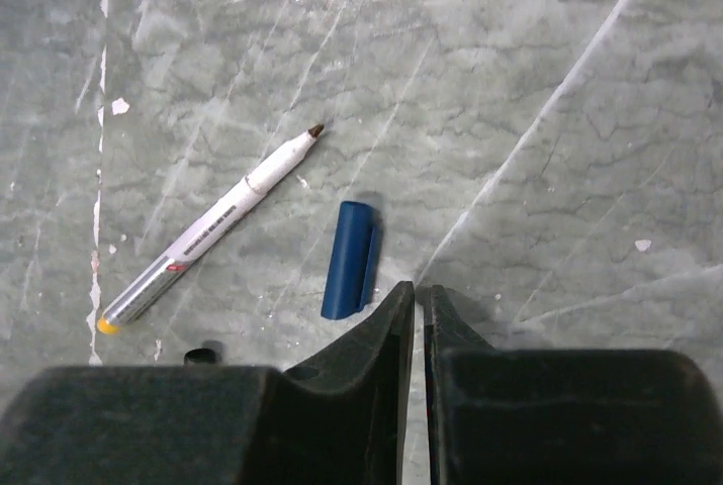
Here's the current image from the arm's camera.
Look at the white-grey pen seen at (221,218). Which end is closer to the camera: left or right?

the right end

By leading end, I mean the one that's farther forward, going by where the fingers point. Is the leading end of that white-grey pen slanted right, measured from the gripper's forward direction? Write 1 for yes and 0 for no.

1

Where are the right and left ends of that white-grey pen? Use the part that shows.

(322,123) and (100,332)

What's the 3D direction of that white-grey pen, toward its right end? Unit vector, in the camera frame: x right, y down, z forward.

[0.71, -0.57, -0.41]

